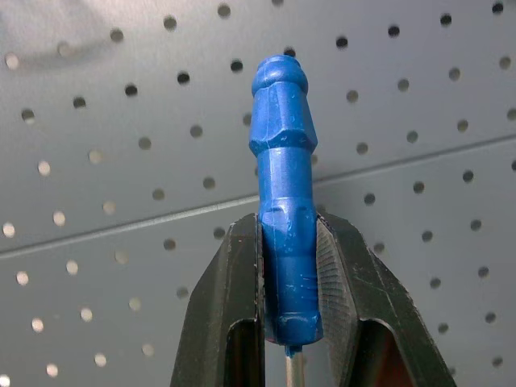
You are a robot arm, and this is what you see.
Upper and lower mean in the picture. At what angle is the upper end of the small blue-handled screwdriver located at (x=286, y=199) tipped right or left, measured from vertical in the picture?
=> left by 3 degrees
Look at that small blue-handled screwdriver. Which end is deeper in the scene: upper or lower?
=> the upper end
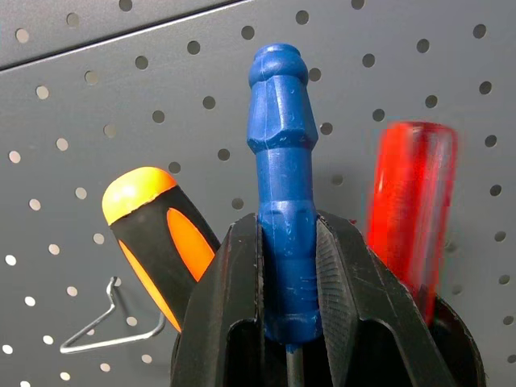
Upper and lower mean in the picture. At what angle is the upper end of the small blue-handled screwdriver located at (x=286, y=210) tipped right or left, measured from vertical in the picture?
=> left by 3 degrees
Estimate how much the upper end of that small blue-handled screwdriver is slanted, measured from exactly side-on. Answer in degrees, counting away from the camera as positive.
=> 7
